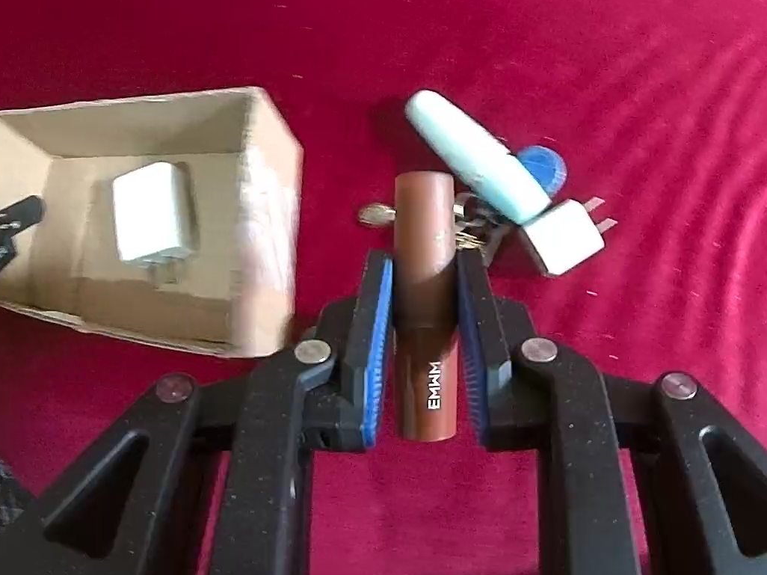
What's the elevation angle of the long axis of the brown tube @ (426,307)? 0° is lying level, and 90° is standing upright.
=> 15 deg.
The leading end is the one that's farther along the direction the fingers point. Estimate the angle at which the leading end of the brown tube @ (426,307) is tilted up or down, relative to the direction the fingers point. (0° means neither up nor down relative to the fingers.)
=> 68 deg up.
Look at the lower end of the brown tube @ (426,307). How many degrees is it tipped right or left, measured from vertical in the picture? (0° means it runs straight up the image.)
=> 2 deg right.
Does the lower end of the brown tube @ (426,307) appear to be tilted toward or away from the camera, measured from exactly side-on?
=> Away.
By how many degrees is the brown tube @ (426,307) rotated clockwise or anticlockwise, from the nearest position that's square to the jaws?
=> 2 deg anticlockwise.
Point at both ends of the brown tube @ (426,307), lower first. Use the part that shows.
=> (430,441) and (423,172)
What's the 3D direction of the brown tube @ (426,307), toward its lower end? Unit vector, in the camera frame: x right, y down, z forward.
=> [0.03, 0.98, 0.19]
